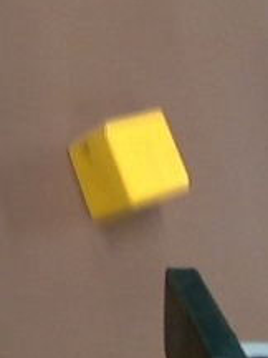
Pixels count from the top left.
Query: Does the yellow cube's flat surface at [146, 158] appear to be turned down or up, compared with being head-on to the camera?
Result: up
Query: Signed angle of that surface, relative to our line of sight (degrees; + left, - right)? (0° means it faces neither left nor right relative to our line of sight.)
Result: -35
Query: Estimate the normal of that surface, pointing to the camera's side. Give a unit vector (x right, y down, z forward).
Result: (0.53, -0.25, -0.81)
